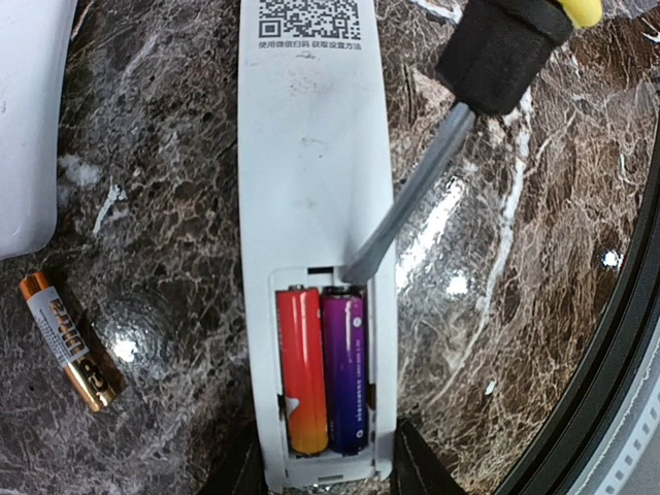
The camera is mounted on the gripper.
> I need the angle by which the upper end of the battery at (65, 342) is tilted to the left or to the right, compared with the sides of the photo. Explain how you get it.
Ends: upper (29, 275); lower (108, 405)
Result: left by 31°
